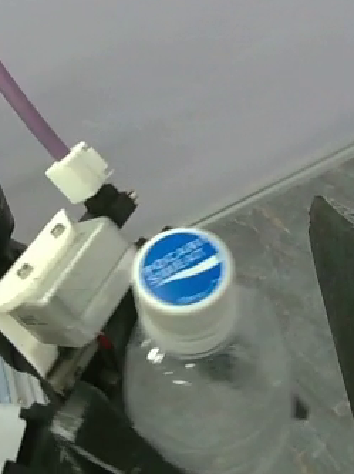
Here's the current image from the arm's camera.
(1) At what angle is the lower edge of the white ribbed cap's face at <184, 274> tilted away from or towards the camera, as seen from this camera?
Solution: Towards the camera by 23°.
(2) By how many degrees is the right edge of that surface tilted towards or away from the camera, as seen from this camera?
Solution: Towards the camera by 1°.
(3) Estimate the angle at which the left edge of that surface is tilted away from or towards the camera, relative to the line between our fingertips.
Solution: Away from the camera by 3°.
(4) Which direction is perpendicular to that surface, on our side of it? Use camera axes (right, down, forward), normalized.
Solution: (-0.03, -0.45, -0.89)
